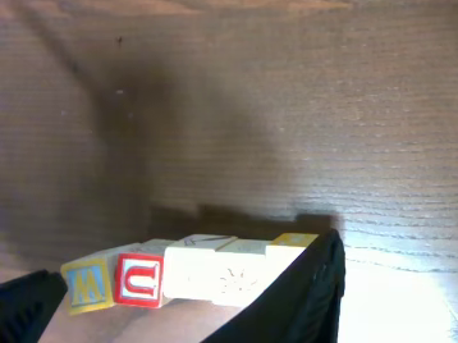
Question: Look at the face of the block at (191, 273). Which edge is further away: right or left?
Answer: left

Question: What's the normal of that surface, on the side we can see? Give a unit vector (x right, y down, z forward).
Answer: x=-0.45, y=0.06, z=-0.89

